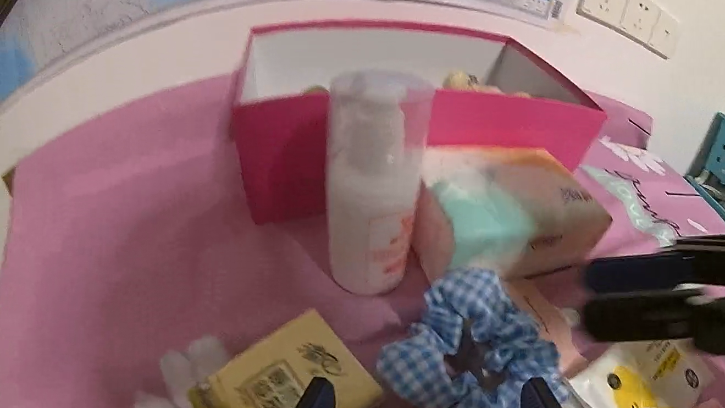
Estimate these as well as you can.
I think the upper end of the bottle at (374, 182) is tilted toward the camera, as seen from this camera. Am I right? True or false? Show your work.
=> Ends: upper (389, 71); lower (364, 294)
Axis, lower to upper (right, down, forward): [0.07, -0.89, -0.44]
Result: True
